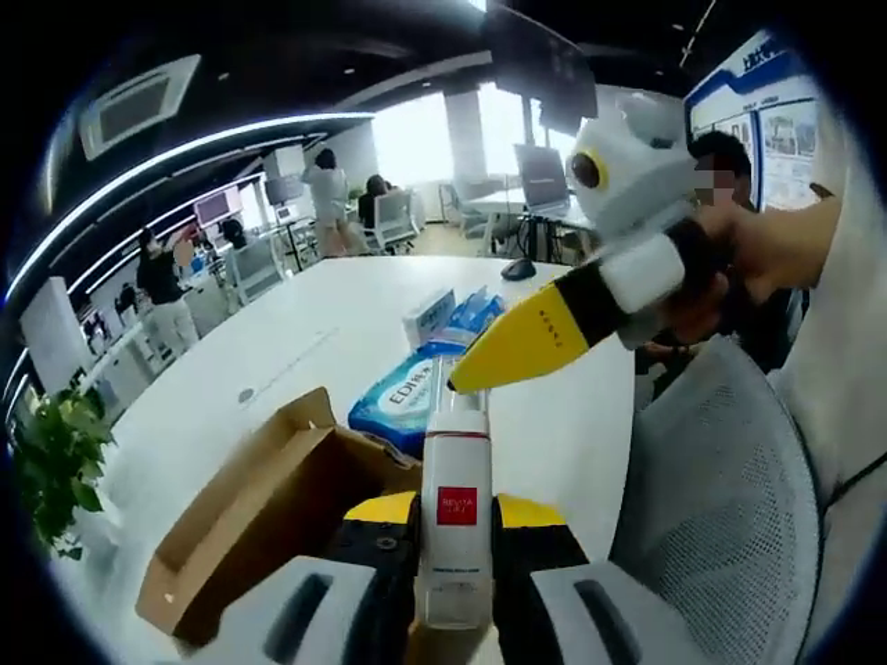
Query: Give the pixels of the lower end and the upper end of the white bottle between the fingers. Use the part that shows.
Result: [454, 628] and [457, 358]
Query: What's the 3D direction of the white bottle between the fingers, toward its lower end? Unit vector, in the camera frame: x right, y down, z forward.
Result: x=-0.04, y=0.85, z=-0.53
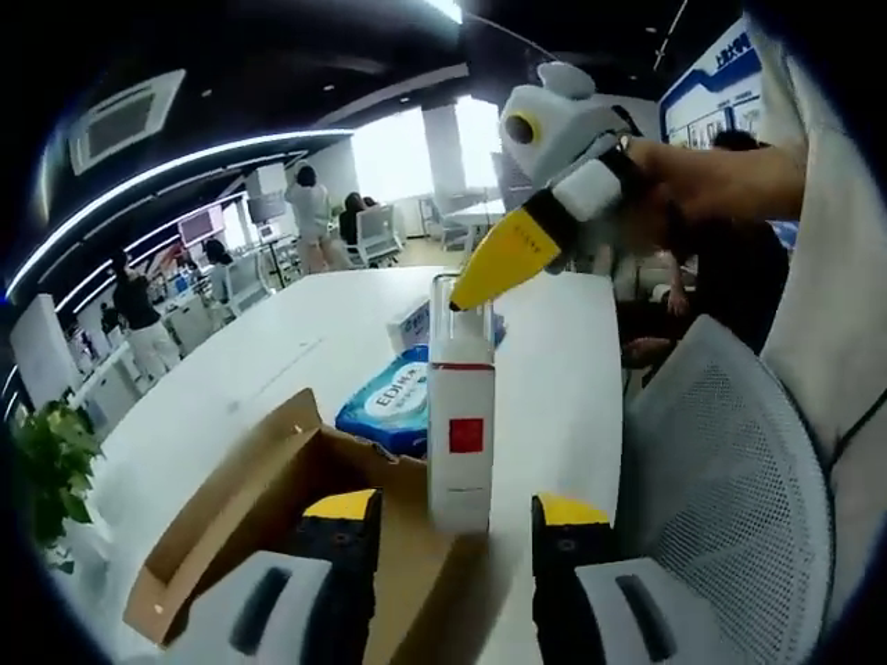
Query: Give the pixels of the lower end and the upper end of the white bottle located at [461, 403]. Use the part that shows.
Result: [456, 532] and [465, 273]
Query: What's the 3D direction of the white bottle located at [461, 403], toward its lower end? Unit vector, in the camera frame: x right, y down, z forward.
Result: x=-0.04, y=0.99, z=-0.15
